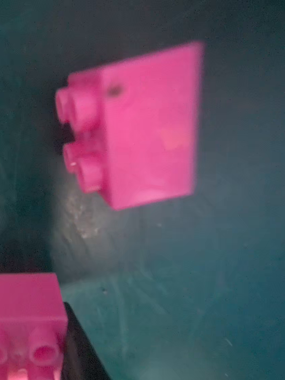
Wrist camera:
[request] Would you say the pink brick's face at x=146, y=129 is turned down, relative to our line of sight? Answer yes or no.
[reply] yes
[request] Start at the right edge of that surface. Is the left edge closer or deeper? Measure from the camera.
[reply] closer
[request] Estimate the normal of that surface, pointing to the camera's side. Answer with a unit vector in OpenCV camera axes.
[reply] x=0.48, y=0.35, z=-0.81
